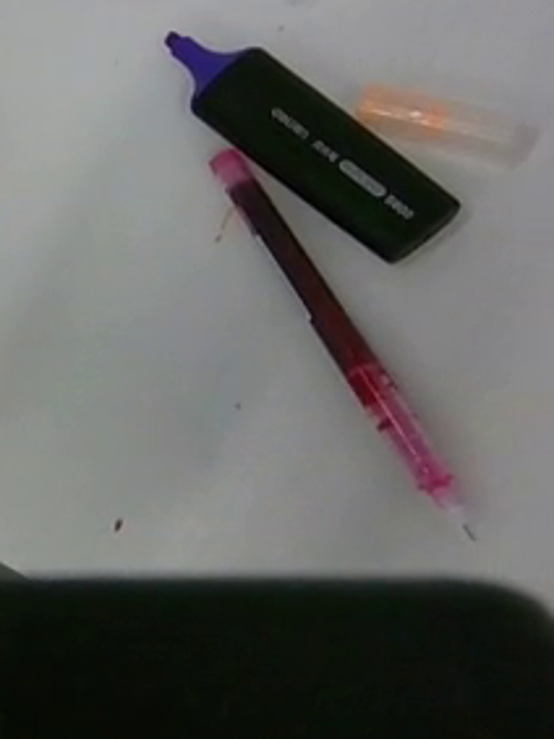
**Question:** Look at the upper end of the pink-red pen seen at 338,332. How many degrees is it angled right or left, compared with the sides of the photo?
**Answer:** Left by 33°

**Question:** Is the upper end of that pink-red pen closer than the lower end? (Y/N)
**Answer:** N

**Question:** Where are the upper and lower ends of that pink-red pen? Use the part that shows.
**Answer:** 220,152 and 472,537

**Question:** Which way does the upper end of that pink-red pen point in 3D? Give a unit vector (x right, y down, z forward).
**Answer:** (-0.45, -0.86, 0.26)

